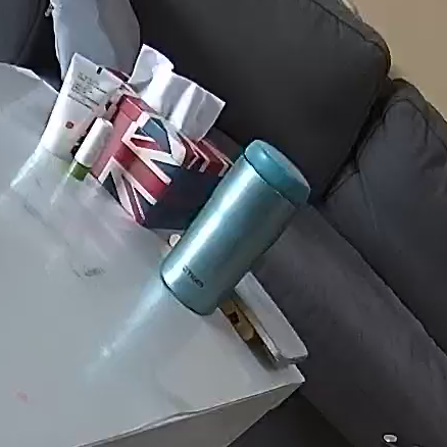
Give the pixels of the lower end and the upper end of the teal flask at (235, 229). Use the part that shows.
(180, 300) and (287, 157)
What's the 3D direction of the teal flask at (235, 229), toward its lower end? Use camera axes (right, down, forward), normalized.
x=-0.60, y=0.75, z=0.27
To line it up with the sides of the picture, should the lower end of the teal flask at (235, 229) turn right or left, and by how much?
Turn it 37 deg right.
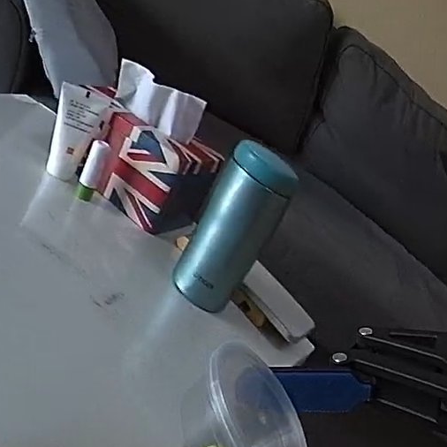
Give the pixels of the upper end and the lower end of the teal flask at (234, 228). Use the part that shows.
(271, 150) and (193, 304)
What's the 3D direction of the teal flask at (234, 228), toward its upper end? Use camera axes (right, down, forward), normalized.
x=0.47, y=-0.82, z=-0.33
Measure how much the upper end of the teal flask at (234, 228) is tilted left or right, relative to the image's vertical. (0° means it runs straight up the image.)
27 deg right.
